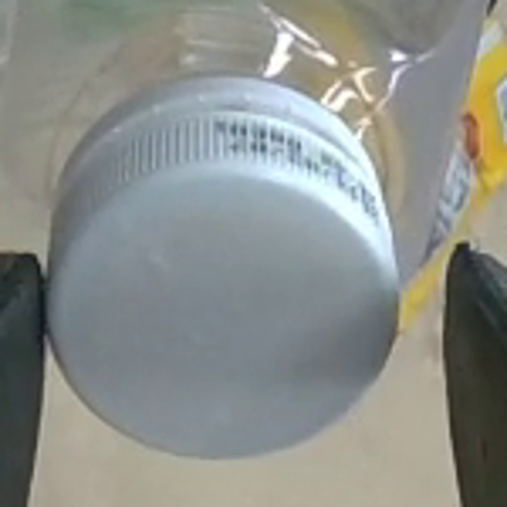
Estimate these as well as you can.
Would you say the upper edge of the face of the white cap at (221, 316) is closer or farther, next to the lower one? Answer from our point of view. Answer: closer
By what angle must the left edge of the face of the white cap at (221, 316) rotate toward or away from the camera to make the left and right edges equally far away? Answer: turn it away from the camera by 1 degree
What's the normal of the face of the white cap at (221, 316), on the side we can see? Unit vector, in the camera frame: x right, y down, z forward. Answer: [0.04, 0.50, -0.87]
